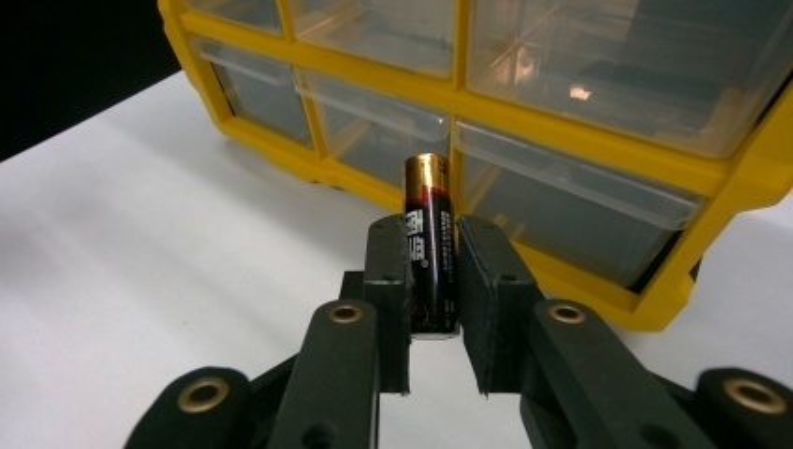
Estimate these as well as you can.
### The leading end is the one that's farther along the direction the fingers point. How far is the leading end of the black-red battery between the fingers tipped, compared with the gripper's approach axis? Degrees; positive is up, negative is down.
52

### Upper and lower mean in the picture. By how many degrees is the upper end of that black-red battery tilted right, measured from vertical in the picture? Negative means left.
-4

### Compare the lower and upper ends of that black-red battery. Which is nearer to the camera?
The lower end.

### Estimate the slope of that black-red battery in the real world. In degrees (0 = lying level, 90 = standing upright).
21°.

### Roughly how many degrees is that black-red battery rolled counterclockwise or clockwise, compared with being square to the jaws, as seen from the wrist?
Counterclockwise by 2°.

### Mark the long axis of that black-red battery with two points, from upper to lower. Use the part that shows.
(425, 153) and (436, 335)

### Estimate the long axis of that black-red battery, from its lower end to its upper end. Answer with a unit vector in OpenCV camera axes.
(-0.03, -0.94, 0.34)

